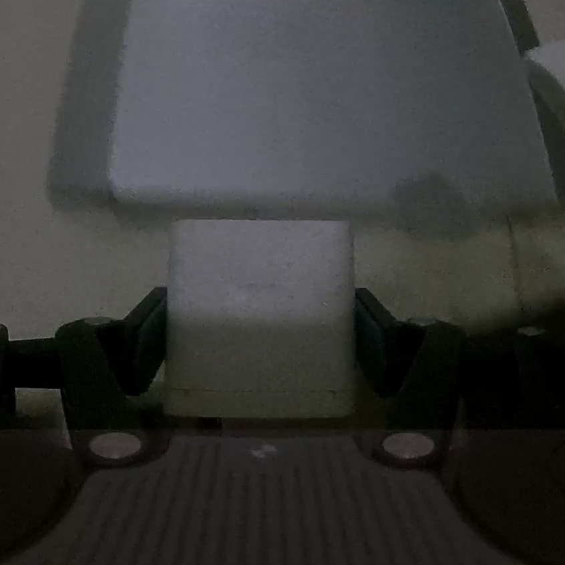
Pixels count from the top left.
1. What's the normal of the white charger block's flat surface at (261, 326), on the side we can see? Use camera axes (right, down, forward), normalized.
[0.05, -0.14, -0.99]
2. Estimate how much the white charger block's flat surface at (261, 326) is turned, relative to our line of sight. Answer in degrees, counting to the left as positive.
0
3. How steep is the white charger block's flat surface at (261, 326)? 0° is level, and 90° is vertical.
6°.
